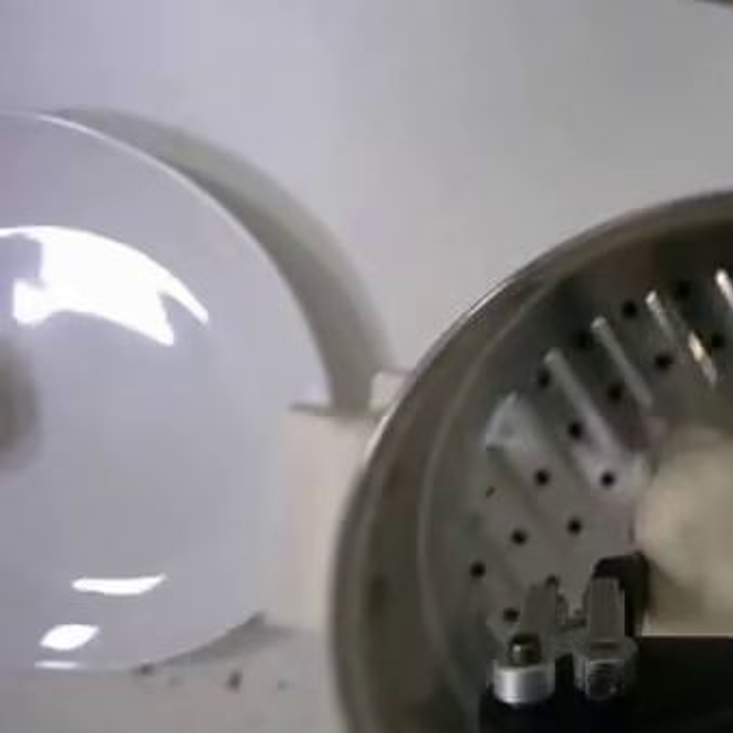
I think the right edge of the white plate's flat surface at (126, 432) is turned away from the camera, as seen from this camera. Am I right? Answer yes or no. No.
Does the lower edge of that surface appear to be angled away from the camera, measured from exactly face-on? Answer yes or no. Yes.
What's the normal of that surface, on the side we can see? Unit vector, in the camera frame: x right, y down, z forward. [-0.38, 0.16, -0.91]
